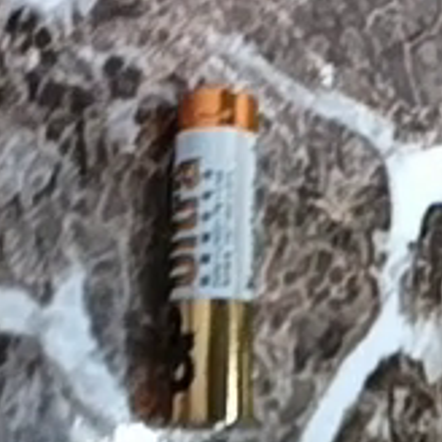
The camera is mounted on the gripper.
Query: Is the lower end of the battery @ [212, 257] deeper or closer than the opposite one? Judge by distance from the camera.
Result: closer
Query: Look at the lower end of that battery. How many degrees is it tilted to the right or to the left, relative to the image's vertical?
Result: 0 degrees
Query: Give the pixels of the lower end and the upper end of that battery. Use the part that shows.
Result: [212, 426] and [214, 87]
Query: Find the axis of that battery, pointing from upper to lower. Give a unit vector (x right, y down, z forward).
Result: (0.00, 0.98, -0.21)
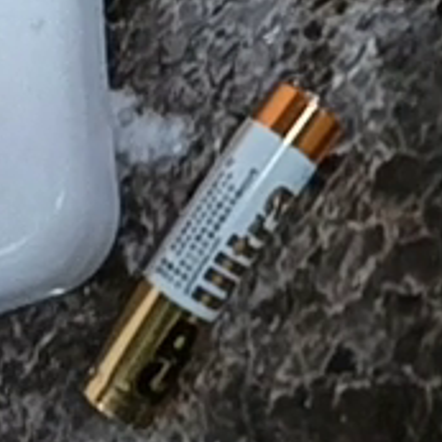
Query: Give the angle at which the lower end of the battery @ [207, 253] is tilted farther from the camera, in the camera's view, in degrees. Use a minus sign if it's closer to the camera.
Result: 5
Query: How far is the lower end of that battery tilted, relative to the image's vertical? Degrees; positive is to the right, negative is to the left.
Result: -32
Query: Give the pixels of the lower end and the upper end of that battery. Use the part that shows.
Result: [112, 419] and [311, 94]
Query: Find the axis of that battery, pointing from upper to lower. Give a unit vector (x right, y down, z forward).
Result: (-0.54, 0.84, 0.04)
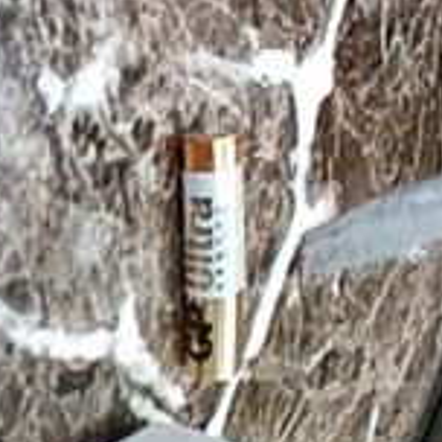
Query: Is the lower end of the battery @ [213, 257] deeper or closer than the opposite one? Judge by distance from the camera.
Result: deeper
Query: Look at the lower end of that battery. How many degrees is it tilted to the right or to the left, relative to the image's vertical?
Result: right by 1 degree
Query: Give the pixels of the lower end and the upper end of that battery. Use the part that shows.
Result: [213, 380] and [208, 135]
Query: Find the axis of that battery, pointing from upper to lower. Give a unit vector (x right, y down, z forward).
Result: (0.06, 0.95, 0.32)
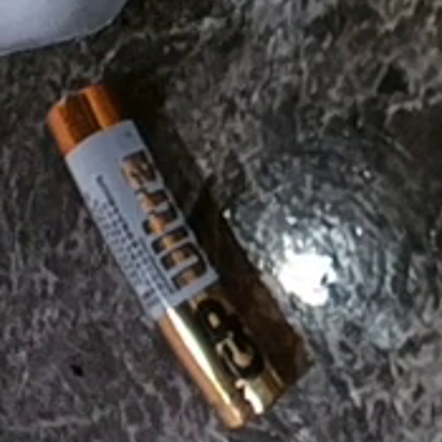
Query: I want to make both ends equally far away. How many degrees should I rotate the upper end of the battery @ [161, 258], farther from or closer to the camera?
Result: turn it closer to the camera by 4 degrees
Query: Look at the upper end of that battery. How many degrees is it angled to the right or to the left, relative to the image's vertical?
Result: left by 31 degrees
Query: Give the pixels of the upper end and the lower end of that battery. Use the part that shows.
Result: [72, 94] and [265, 412]
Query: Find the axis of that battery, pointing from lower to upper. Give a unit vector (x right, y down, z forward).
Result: (-0.53, -0.84, 0.06)
